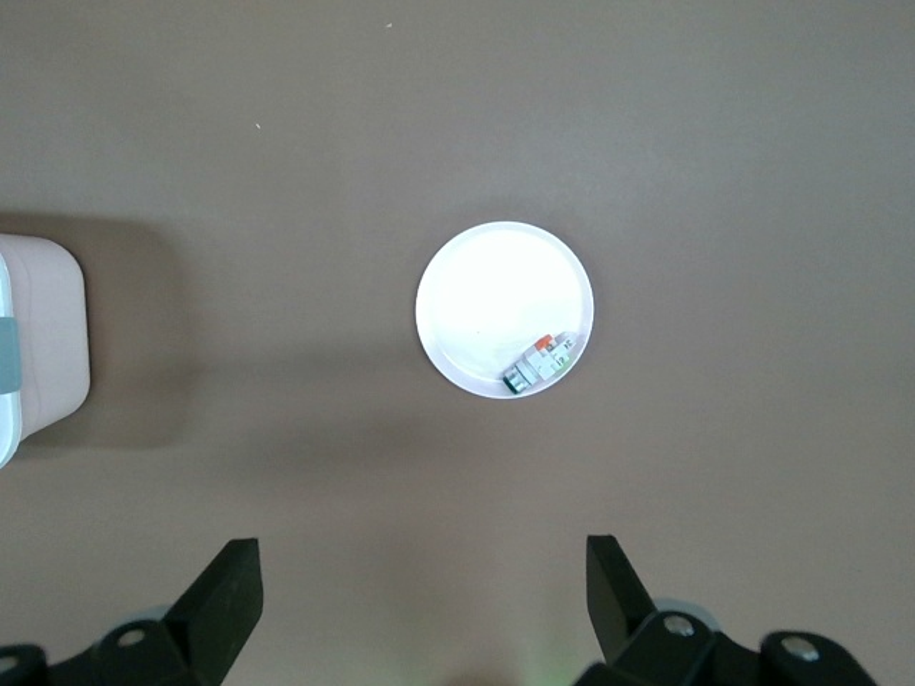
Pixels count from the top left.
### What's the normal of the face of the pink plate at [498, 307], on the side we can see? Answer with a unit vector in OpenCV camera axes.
[-0.03, 0.16, -0.99]

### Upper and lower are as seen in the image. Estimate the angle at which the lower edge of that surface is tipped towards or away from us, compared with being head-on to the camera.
5° away from us.

